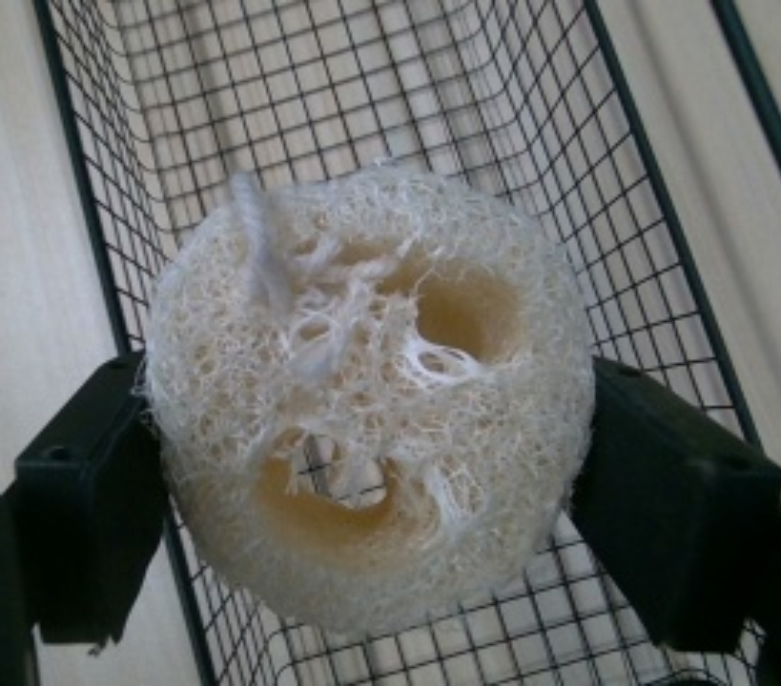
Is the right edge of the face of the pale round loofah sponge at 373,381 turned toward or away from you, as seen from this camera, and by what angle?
Away by 7 degrees

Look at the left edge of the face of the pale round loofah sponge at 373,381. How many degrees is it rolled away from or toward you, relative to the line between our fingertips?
0 degrees

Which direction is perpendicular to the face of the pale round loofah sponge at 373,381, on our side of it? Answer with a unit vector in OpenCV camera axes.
[0.15, -0.04, -0.99]

